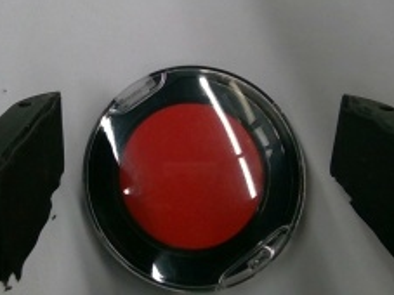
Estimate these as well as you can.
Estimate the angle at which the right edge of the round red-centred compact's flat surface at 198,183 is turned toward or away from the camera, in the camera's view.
Away by 3 deg.

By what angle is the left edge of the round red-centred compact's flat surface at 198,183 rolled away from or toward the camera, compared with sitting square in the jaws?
Away by 3 deg.

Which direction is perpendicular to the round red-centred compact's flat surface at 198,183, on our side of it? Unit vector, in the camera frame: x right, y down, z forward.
(0.06, -0.12, -0.99)

